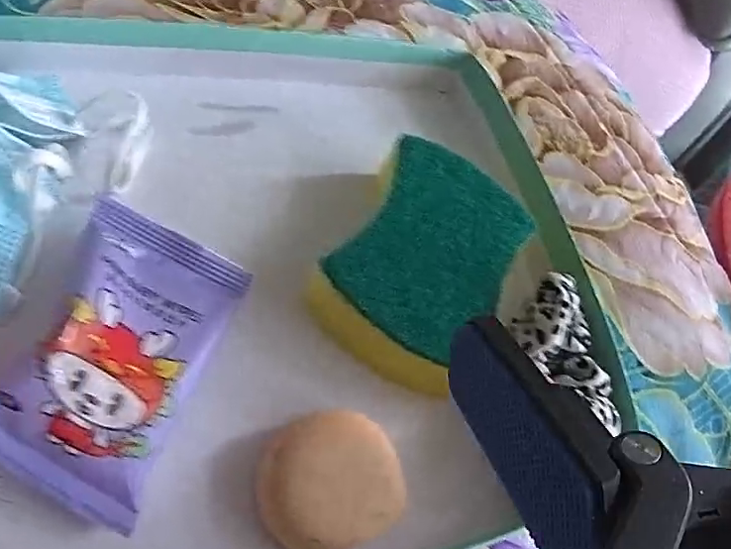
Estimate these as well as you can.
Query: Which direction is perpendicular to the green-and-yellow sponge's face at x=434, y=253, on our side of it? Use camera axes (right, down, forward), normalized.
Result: [0.39, -0.46, -0.79]
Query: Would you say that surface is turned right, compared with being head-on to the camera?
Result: Yes.
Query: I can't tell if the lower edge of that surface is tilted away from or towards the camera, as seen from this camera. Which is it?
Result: Towards the camera.
